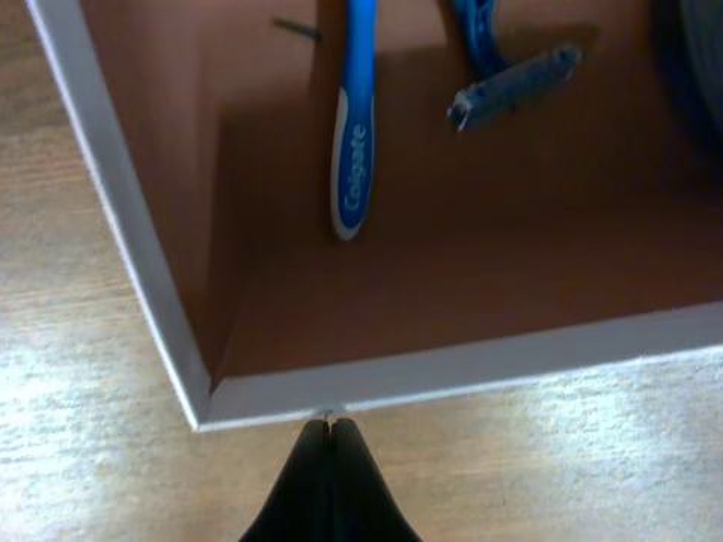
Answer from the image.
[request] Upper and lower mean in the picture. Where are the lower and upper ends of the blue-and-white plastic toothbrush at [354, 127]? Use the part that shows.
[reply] [345, 240] and [364, 0]
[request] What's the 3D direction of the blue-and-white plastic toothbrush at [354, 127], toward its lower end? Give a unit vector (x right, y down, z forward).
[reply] x=-0.09, y=0.93, z=0.35
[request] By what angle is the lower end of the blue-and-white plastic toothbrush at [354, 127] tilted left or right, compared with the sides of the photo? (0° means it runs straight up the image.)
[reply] Left by 4 degrees
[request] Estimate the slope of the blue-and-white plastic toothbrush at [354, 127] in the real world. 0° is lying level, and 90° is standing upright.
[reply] 2 degrees
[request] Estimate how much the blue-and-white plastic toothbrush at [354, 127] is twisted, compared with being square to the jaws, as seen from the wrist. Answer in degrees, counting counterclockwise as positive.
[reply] -3
